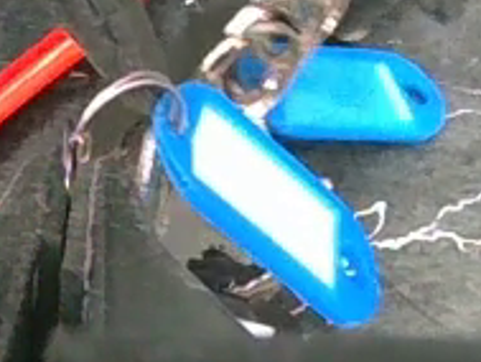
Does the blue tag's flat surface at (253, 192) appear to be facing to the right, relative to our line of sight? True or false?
true
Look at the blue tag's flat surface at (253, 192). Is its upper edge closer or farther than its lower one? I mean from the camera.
farther
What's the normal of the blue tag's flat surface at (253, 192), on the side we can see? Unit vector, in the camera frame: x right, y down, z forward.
[0.71, -0.36, -0.60]
